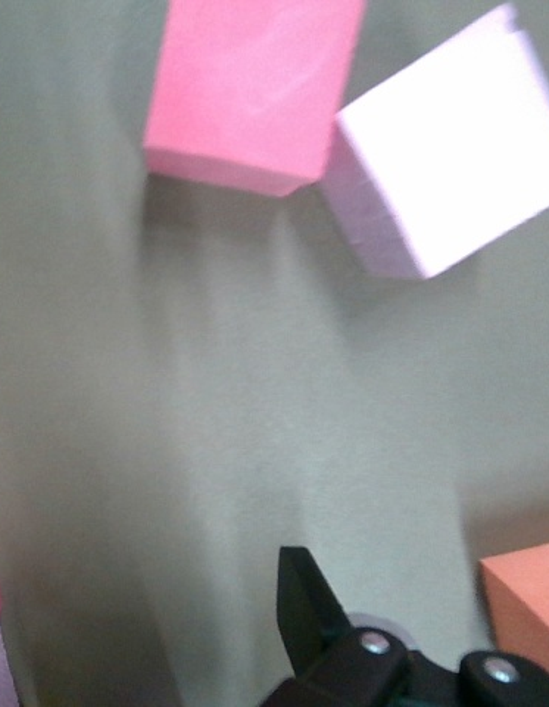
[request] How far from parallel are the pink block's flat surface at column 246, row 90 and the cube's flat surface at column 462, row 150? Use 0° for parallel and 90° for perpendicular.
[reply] 1°
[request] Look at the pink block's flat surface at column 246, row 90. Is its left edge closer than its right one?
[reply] Yes
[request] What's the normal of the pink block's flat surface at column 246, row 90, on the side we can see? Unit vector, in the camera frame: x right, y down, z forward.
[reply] x=0.19, y=0.16, z=-0.97
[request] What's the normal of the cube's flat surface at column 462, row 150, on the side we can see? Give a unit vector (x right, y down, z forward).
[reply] x=0.20, y=0.15, z=-0.97
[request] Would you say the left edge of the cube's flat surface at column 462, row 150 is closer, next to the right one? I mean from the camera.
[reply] Yes
